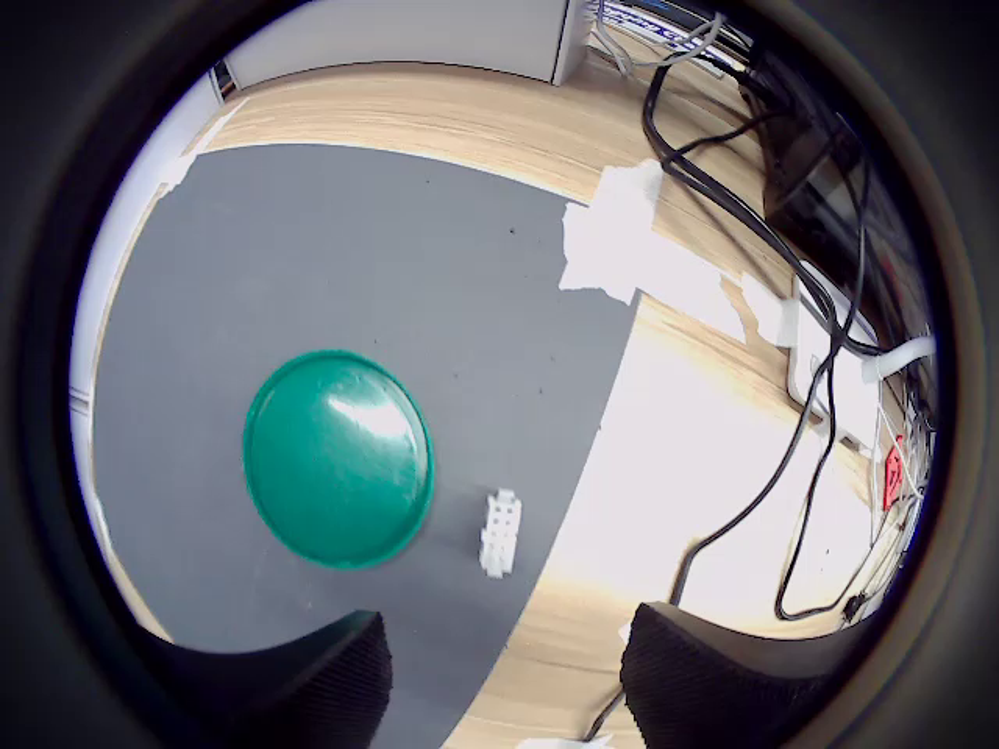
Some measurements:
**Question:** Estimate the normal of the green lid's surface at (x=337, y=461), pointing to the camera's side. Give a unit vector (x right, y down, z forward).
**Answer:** x=0.02, y=-0.18, z=-0.98

